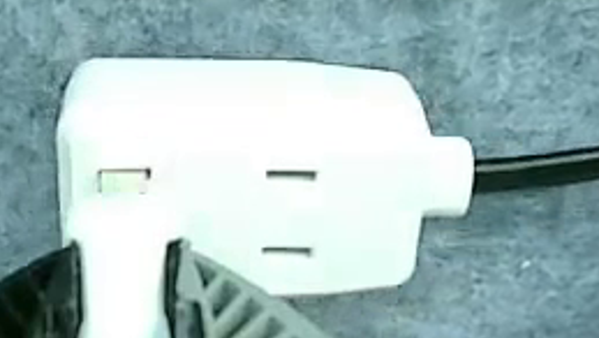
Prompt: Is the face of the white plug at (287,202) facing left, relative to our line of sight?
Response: Nope.

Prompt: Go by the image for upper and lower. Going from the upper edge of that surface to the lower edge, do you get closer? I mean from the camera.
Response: Nope.

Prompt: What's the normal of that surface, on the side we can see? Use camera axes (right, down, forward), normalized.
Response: (0.18, 0.42, -0.89)

